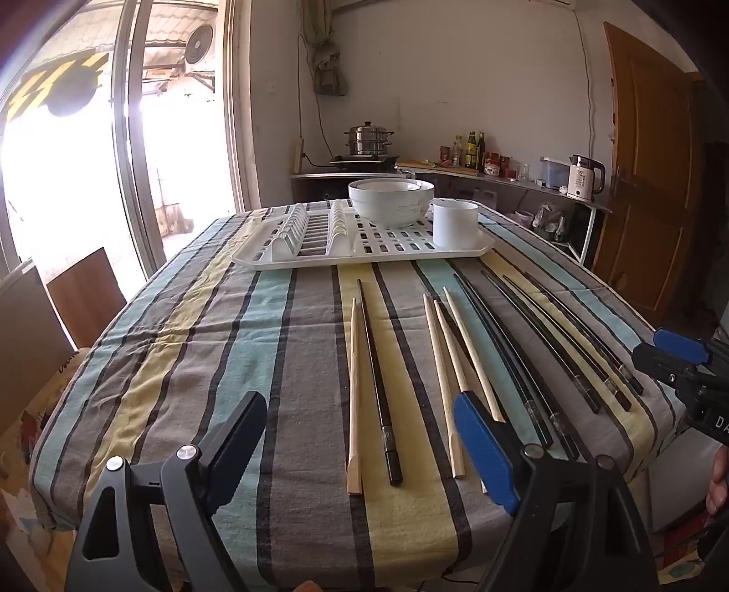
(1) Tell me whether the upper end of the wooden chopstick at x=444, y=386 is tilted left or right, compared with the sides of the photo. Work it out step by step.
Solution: Ends: upper x=424, y=294; lower x=458, y=477
Result: left
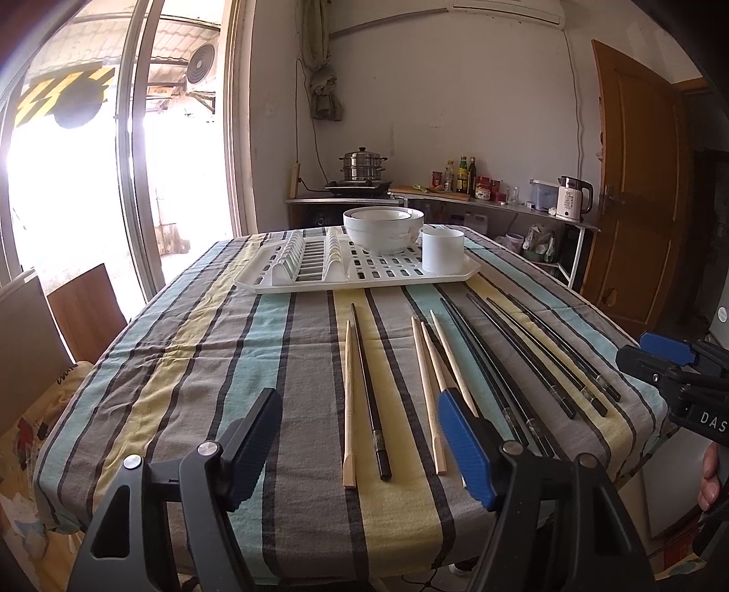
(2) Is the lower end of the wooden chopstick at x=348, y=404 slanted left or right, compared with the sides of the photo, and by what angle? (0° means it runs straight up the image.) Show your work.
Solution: Ends: lower x=349, y=488; upper x=348, y=319
Result: 0°
